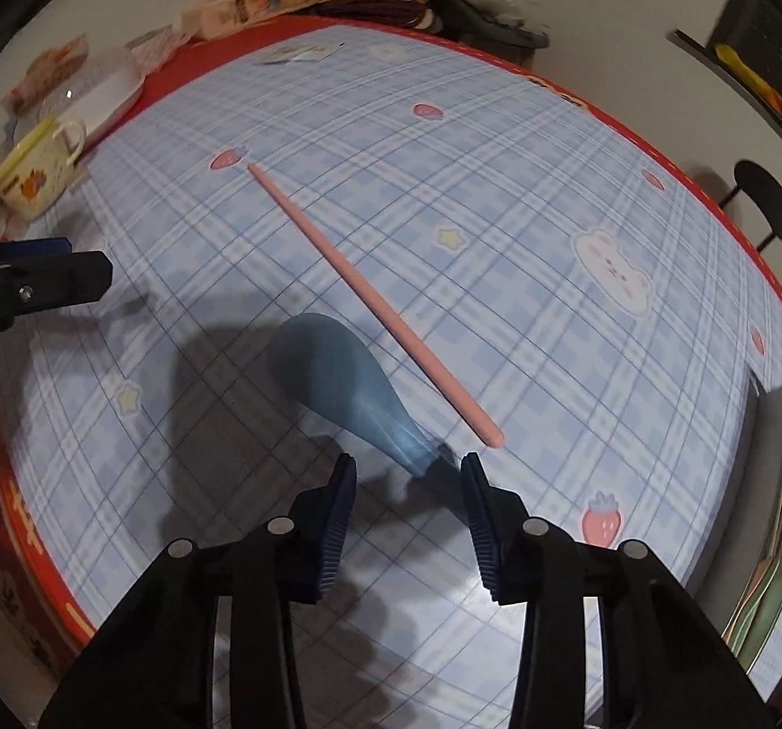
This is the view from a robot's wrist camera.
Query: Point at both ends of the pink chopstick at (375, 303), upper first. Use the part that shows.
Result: (248, 164) and (500, 447)
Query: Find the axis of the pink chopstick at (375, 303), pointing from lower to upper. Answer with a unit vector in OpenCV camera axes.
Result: [-0.63, -0.74, 0.24]
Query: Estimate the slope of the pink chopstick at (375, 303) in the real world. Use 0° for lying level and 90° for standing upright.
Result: 0°
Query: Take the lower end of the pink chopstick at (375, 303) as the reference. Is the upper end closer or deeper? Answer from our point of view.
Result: deeper
